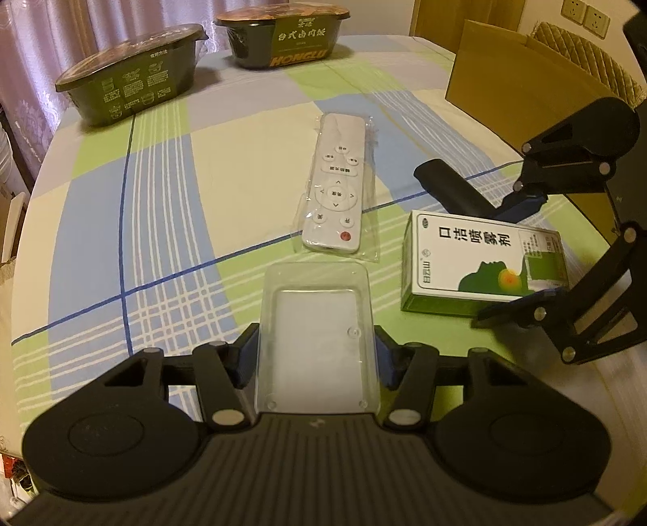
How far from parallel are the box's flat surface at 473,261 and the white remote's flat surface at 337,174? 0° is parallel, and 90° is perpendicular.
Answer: 11 degrees.
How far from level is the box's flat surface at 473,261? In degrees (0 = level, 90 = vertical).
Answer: 13 degrees.
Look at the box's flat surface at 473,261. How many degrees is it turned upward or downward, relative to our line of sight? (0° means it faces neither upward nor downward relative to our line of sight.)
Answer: Upward by 26 degrees.
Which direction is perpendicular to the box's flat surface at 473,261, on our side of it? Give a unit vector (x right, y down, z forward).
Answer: [-0.10, -0.41, -0.90]
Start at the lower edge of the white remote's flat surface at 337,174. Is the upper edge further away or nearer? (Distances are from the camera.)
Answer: Further away.
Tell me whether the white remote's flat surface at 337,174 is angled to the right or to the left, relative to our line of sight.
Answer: To the right.
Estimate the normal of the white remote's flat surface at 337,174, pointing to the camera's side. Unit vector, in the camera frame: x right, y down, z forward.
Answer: [0.08, -0.44, -0.89]
